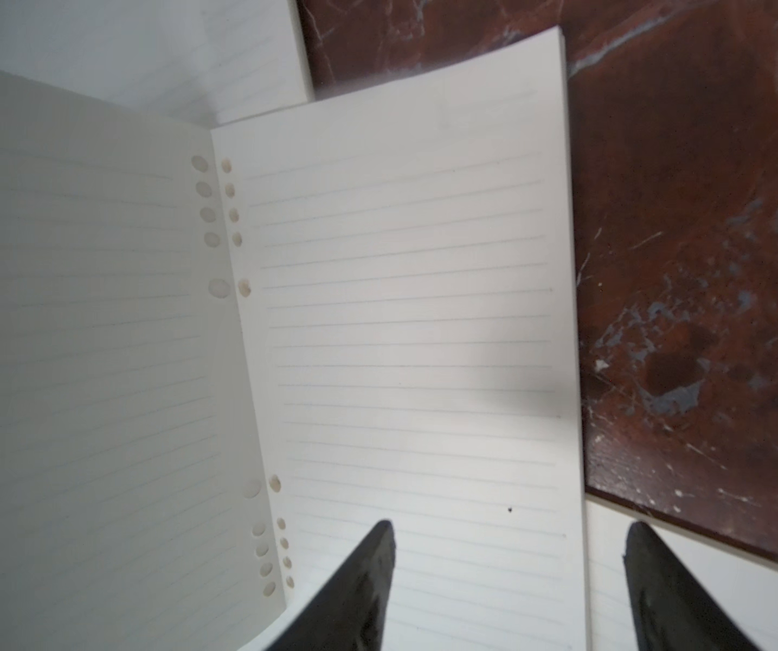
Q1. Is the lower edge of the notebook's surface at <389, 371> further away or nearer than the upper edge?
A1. further away

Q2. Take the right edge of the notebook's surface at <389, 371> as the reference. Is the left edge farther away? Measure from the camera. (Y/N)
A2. Y

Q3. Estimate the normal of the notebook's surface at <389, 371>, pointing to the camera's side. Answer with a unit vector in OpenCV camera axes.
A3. x=-0.58, y=0.13, z=-0.81

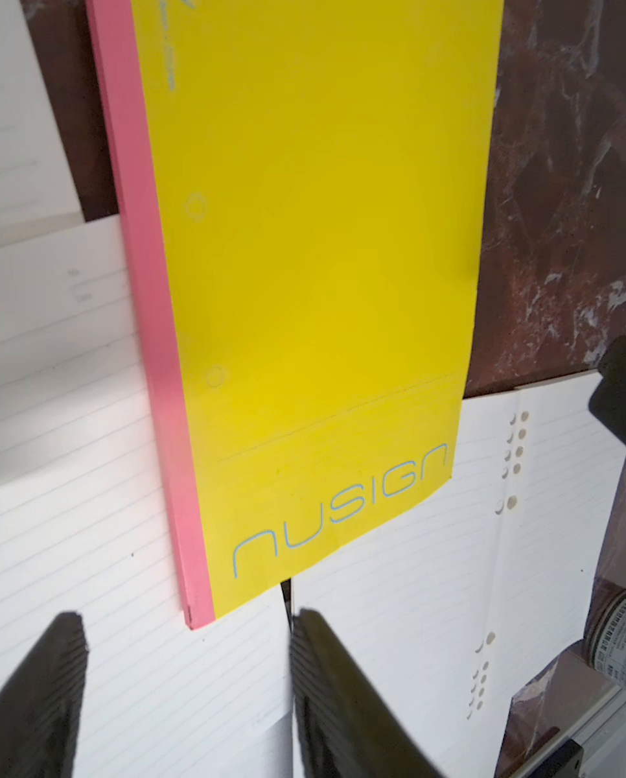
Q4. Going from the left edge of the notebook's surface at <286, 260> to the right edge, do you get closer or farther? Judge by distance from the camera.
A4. farther

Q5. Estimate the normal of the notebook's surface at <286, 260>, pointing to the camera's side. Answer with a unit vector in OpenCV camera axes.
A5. x=0.66, y=0.23, z=-0.71

